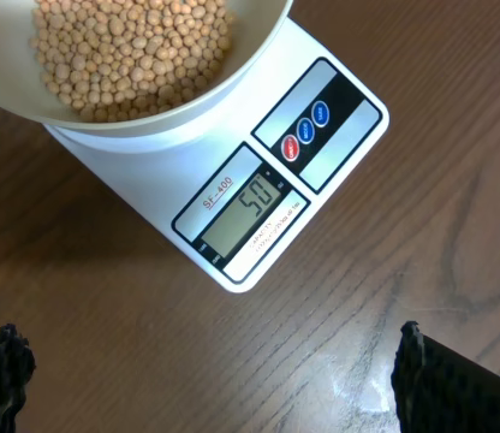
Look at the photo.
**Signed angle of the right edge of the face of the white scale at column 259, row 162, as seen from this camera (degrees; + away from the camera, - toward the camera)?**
12

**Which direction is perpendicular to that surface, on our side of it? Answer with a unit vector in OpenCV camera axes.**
(0.18, -0.04, -0.98)

